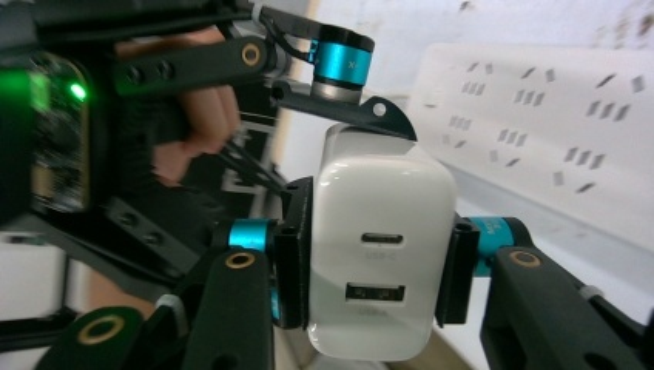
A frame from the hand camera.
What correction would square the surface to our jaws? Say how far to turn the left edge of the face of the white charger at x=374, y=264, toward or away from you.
0°

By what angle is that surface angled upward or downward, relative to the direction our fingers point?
Up by 3°

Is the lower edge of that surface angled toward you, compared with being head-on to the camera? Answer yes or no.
No

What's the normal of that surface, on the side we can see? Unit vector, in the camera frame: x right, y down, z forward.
x=0.00, y=0.26, z=-0.97

